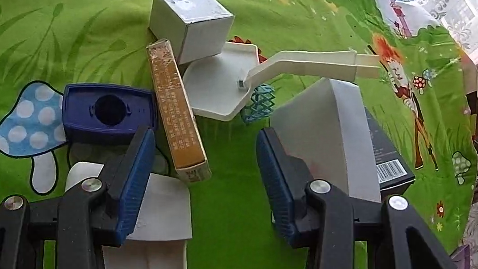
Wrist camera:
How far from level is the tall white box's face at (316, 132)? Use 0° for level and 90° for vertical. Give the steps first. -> Normal (right, down, forward): x=-0.83, y=-0.21, z=-0.51
Up: x=0.52, y=-0.33, z=-0.79
Result: 88°
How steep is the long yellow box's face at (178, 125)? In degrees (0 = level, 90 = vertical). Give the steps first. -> Normal (right, down, forward): x=-0.03, y=-0.36, z=-0.93
Up: x=0.52, y=-0.33, z=-0.79
Result: 34°
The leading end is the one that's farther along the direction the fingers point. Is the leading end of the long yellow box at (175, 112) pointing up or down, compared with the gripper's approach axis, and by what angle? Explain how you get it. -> Ends: upper (156, 41); lower (196, 181)
Axis, lower to upper (right, down, forward): x=-0.35, y=-0.86, z=0.36
Fingers: x=-0.13, y=-0.51, z=0.85
Result: 34° up
